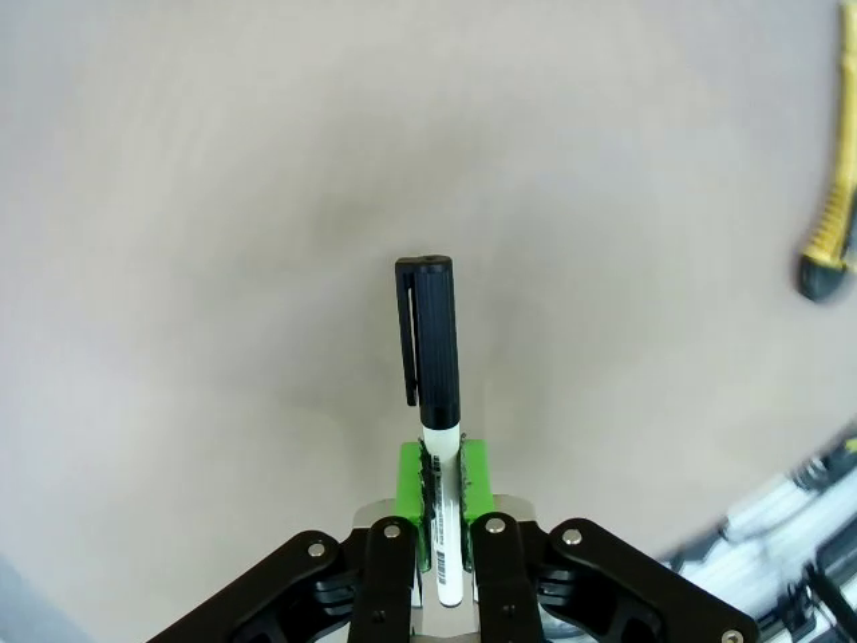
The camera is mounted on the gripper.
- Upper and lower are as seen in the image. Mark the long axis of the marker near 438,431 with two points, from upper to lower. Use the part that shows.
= 422,256 and 454,606
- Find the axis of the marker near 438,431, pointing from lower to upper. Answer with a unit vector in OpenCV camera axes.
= x=-0.09, y=-0.97, z=-0.25
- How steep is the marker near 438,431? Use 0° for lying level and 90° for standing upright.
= 7°
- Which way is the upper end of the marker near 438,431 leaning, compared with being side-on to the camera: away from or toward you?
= toward
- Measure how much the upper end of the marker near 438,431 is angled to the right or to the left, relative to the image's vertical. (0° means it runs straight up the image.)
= left by 5°
